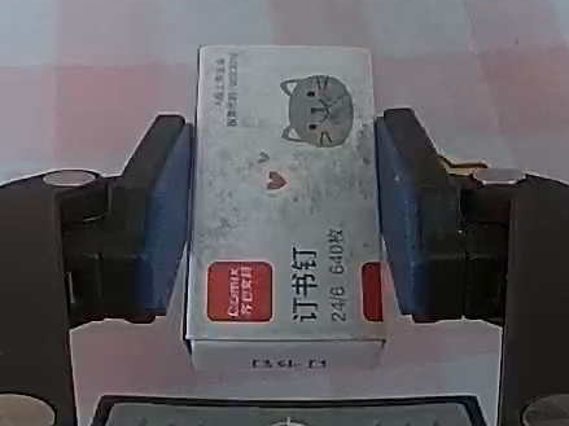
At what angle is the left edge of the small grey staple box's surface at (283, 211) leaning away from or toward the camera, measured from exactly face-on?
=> toward by 5°
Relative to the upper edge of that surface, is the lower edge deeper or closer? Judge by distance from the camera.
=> closer
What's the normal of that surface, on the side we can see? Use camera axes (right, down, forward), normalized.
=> [0.08, -0.48, -0.87]
